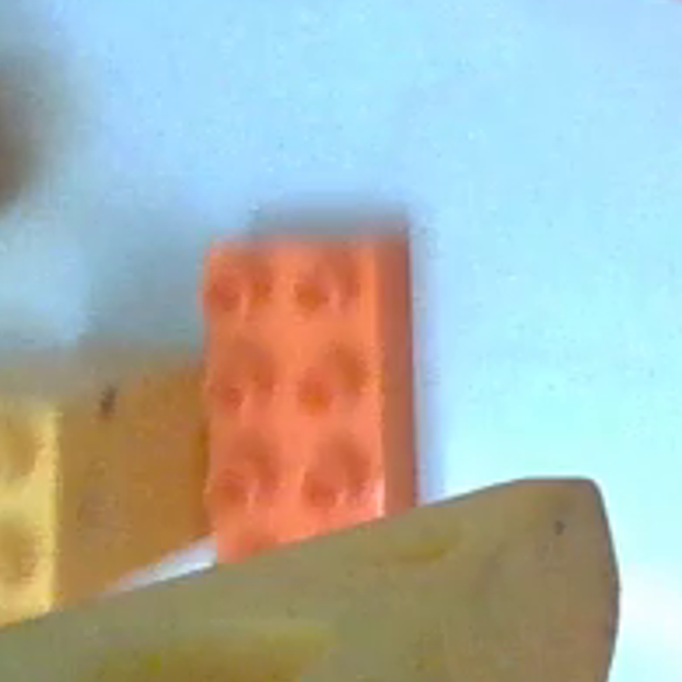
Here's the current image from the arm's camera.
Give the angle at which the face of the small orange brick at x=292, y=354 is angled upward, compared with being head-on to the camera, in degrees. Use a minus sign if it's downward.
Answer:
-11
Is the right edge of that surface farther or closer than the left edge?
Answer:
closer
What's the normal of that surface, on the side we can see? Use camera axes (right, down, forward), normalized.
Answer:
[-0.51, 0.16, -0.85]
